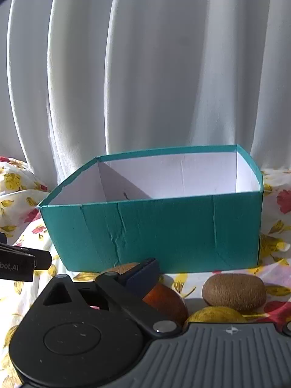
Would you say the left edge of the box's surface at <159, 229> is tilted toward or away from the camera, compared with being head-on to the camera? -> away from the camera
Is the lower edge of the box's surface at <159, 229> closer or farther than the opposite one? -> farther
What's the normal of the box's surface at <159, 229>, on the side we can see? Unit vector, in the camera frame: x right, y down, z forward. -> [-0.22, 0.45, -0.86]
